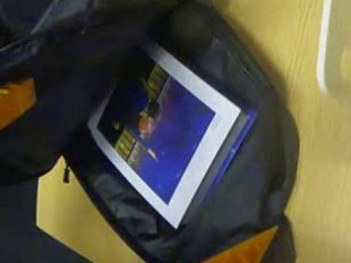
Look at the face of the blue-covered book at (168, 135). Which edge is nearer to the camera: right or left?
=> right
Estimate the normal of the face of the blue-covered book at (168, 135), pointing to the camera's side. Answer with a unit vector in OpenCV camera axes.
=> [-0.71, -0.05, -0.70]
